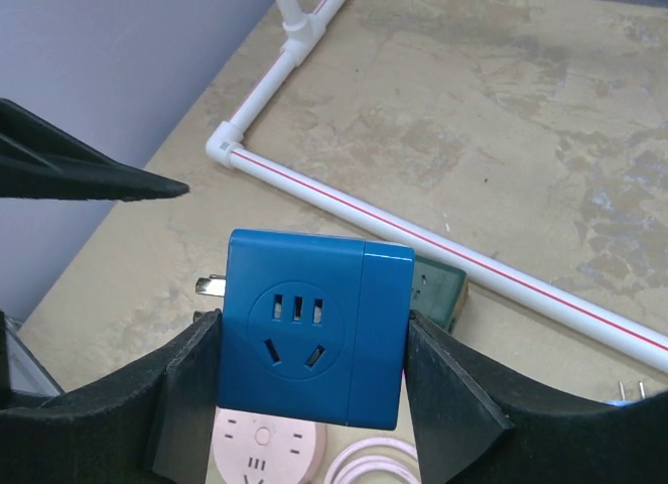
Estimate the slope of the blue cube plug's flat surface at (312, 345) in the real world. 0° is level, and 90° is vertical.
28°

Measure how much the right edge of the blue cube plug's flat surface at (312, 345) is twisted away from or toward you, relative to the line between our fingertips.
toward by 5°

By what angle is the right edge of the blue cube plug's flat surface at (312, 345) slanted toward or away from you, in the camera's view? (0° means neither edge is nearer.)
toward by 6°

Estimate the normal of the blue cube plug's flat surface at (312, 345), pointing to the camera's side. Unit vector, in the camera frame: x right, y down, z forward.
(-0.05, -0.01, -1.00)

